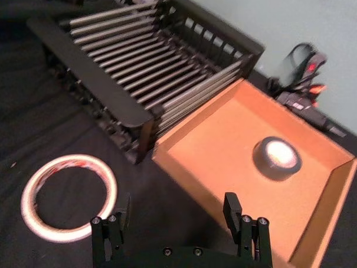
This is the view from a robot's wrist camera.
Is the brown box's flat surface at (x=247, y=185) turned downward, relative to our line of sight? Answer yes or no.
No

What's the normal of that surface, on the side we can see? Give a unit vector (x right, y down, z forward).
x=0.22, y=-0.59, z=-0.77

